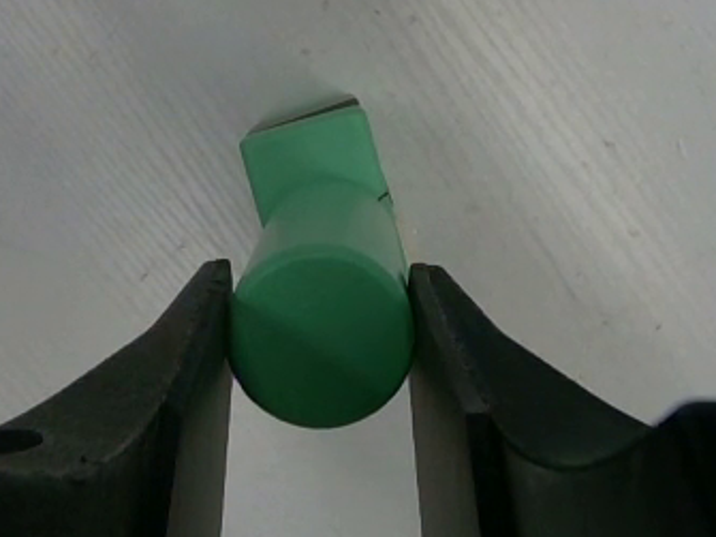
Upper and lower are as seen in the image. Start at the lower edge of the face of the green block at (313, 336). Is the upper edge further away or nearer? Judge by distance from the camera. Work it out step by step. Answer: Normal (right, down, forward): [0.04, 0.20, -0.98]
Result: nearer
